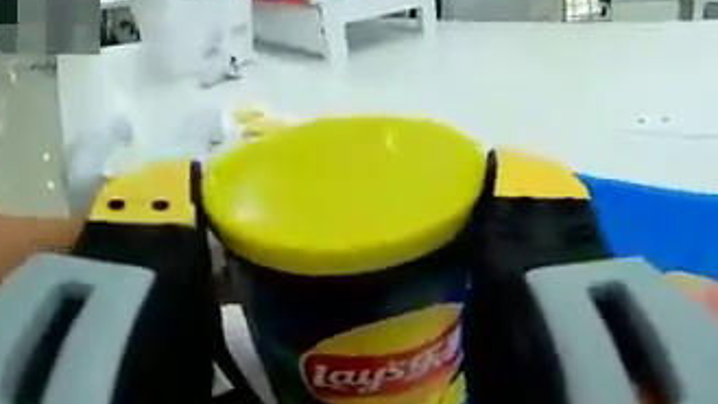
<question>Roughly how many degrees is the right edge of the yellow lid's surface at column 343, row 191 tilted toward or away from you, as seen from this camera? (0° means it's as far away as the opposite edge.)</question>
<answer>Toward by 1°.</answer>
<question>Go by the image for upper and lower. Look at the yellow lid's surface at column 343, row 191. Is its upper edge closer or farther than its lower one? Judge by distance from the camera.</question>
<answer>Farther.</answer>
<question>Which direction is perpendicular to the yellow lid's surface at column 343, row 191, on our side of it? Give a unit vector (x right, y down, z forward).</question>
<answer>[0.00, -0.74, -0.67]</answer>
